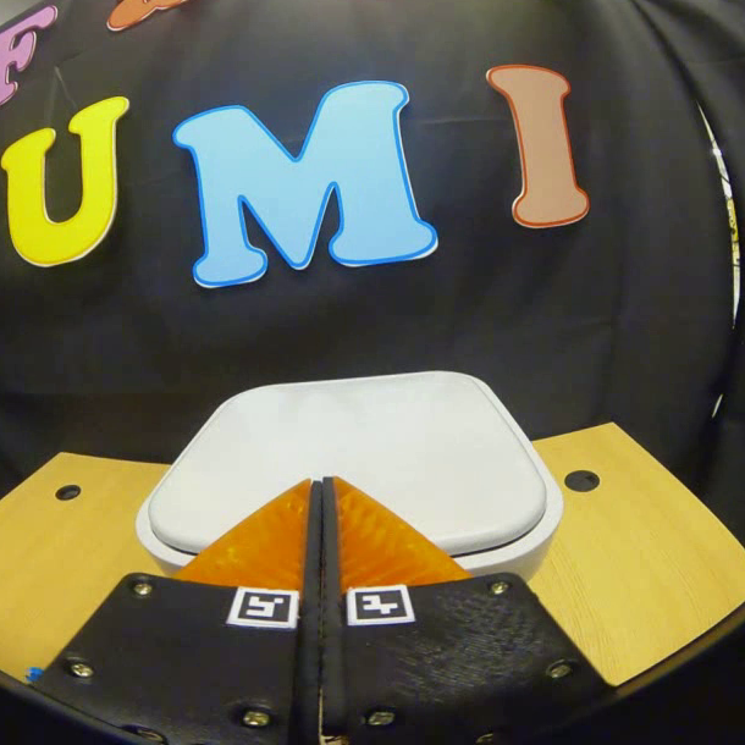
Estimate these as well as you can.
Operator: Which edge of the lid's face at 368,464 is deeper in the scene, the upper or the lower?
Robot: the upper edge
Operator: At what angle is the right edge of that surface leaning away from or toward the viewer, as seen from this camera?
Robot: toward the viewer by 5°
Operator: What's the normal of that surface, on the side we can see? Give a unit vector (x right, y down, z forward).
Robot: [-0.07, -0.93, -0.36]
